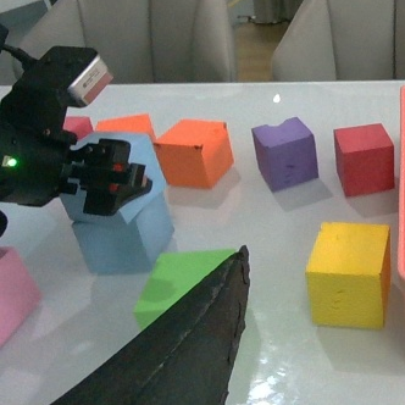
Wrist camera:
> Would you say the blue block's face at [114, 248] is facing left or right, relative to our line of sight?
left
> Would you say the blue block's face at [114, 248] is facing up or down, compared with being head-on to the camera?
down
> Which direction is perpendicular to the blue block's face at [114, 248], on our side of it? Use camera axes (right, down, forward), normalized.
(-0.16, 0.61, -0.77)
